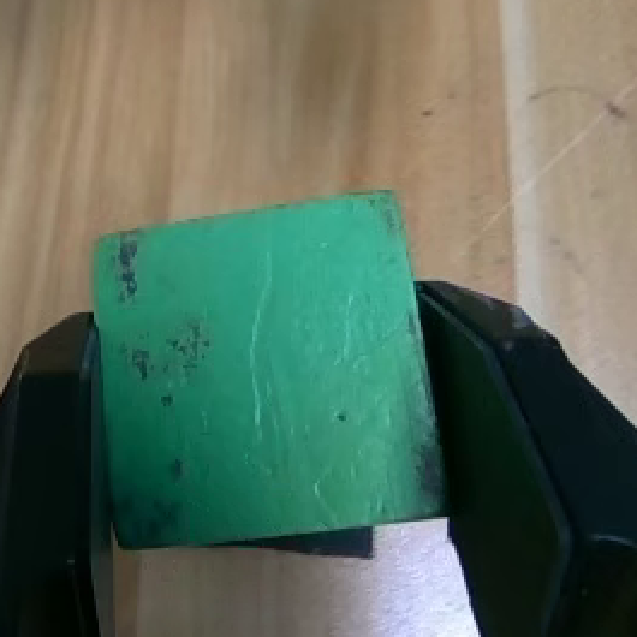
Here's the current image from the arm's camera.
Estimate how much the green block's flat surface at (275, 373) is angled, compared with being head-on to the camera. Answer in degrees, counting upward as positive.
10
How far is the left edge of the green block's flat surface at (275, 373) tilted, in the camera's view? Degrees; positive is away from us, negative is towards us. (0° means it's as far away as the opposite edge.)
3
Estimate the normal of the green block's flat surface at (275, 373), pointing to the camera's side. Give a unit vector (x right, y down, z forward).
[-0.01, -0.23, -0.97]
